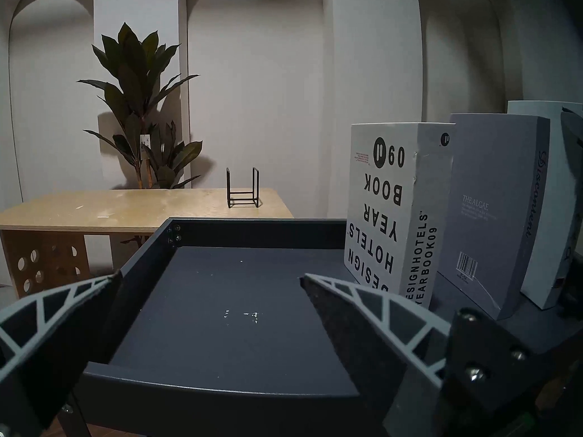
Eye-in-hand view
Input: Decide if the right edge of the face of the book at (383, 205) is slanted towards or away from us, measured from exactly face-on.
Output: towards
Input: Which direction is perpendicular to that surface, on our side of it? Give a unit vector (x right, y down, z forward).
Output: (-0.97, 0.05, -0.22)
